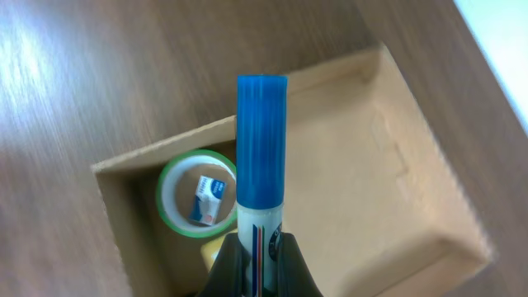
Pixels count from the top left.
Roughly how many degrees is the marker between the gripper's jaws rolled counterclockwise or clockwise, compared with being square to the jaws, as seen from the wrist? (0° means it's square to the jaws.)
0 degrees
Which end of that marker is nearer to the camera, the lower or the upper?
Upper
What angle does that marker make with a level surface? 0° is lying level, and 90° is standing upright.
18 degrees
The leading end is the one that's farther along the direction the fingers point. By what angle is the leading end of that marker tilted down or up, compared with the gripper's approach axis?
72 degrees up
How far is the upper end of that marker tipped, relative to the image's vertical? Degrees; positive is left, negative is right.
0
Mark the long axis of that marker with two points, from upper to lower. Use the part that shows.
(259, 75) and (259, 296)
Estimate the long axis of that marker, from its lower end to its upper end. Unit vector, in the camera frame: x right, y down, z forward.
(0.00, -0.99, -0.12)
